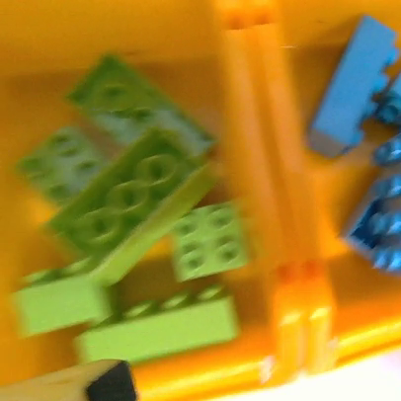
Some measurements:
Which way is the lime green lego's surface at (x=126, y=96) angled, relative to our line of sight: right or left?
Left.
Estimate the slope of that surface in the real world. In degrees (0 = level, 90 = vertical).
7°.
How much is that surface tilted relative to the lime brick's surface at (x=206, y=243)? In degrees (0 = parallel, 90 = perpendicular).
4°.
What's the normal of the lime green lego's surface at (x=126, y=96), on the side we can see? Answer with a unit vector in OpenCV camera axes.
(-0.18, -0.06, -0.98)
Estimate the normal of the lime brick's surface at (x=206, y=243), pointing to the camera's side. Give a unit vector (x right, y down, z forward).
(-0.13, -0.11, -0.99)
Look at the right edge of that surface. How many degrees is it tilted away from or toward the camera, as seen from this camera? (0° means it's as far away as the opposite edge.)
Toward the camera by 7°.
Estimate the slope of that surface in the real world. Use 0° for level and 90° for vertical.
5°.
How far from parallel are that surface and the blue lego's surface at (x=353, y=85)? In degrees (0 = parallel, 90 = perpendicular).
5°.
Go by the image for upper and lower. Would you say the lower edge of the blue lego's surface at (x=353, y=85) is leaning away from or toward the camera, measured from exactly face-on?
Toward the camera.
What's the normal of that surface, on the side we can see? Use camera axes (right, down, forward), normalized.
(-0.05, -0.11, -0.99)
